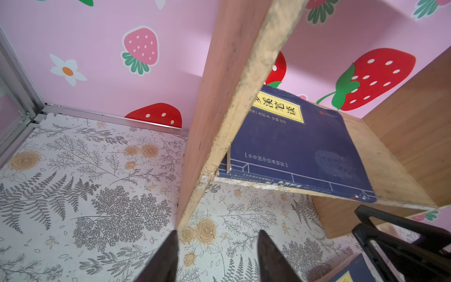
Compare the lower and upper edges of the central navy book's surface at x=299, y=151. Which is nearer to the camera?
lower
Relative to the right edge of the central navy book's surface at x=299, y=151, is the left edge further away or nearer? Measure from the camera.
nearer
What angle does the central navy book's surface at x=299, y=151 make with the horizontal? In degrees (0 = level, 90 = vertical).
7 deg
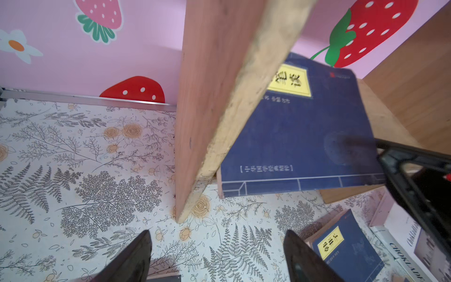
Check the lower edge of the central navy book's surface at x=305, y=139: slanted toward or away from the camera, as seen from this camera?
toward
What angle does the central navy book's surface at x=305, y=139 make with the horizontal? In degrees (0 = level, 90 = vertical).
14 deg
